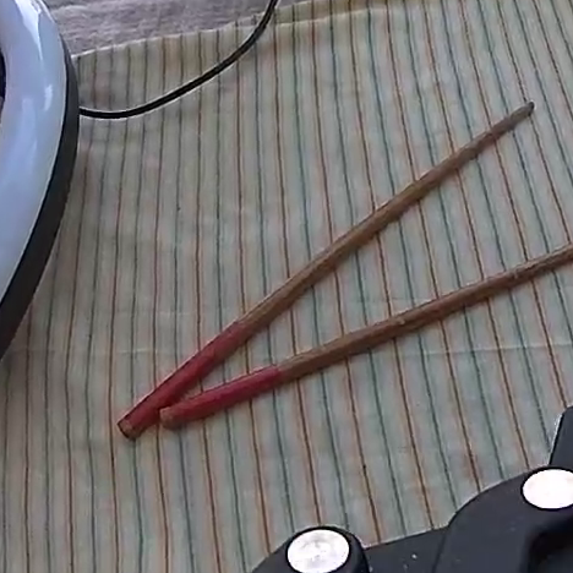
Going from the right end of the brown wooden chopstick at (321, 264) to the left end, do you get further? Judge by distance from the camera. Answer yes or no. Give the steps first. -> Ends: left (122, 432); right (533, 103)
Axis, right to left (right, down, forward): [-0.77, 0.60, -0.20]
Result: no
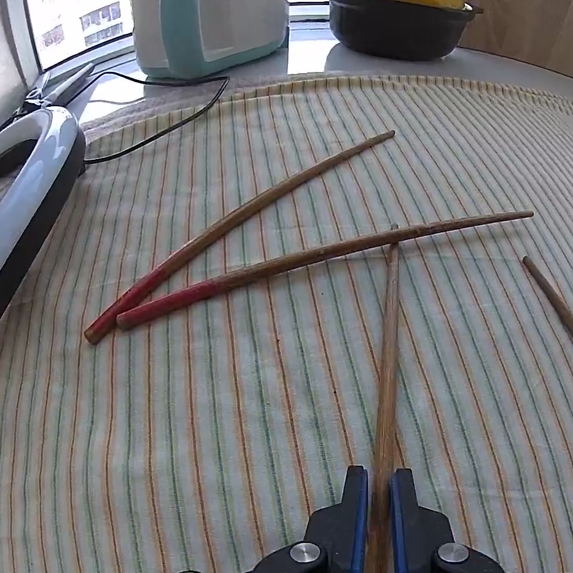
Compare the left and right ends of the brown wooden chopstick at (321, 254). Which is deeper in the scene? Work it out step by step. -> Ends: right (533, 213); left (117, 325)
Axis, left to right (right, down, forward): [0.95, -0.28, 0.15]
Result: right
